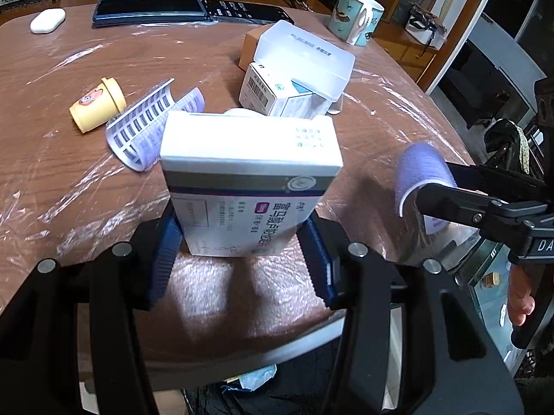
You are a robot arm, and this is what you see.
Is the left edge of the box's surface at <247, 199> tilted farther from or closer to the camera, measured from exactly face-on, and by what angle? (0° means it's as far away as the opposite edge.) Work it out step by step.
Normal (right, down, forward): (0.06, 0.90, -0.42)
Result: 0°

